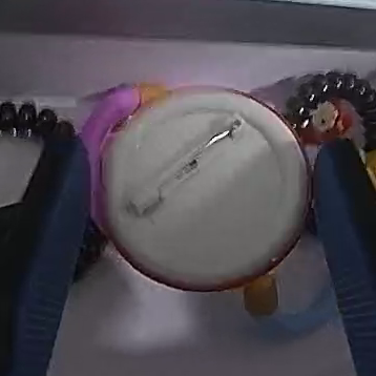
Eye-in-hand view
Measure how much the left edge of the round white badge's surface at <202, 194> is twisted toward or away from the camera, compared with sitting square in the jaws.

8° away

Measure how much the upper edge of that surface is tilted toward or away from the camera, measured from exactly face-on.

13° away

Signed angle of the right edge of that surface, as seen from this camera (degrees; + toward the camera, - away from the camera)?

7

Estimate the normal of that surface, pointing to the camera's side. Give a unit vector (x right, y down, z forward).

[-0.13, -0.23, -0.96]

